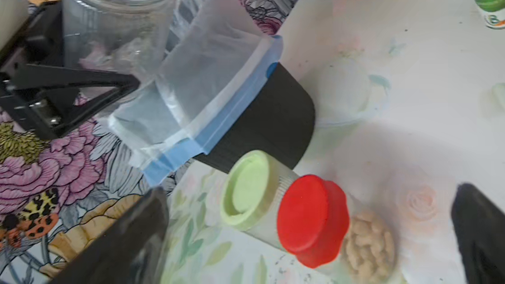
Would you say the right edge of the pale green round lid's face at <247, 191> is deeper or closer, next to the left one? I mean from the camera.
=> closer
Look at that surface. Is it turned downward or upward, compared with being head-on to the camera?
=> up
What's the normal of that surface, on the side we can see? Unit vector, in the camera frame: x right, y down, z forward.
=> x=-0.75, y=-0.42, z=-0.51
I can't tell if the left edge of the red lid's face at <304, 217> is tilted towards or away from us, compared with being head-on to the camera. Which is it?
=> away
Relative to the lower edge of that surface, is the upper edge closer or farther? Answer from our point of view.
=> farther
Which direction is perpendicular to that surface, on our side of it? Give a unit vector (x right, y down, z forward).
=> x=-0.69, y=-0.39, z=-0.61
